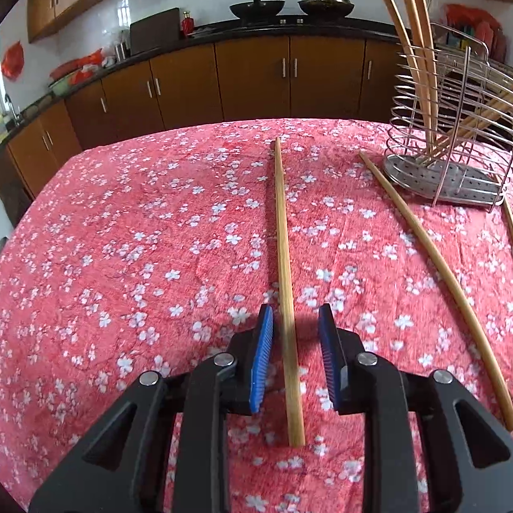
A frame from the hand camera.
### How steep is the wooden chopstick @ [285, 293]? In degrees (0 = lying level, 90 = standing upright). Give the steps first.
Ends: upper [277, 137]; lower [297, 446]
Axis, lower to upper (right, down, forward): [0.02, -0.79, 0.61]
Up: [-0.12, -0.61, -0.78]
Result: 0°.

